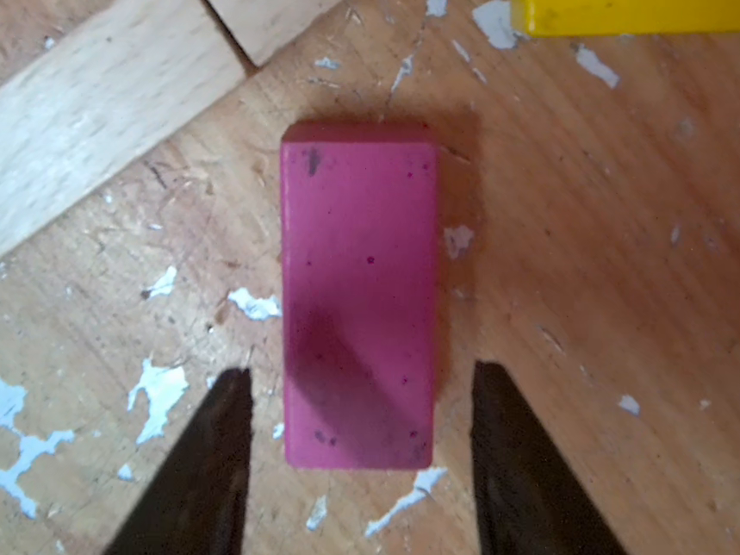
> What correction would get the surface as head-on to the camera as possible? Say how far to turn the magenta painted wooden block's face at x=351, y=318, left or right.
turn it left by 3°
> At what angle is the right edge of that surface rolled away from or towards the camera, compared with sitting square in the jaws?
away by 4°
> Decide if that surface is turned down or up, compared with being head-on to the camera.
down
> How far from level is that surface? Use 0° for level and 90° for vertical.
6°
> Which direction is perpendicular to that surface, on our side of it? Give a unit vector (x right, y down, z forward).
(0.08, 0.41, -0.91)
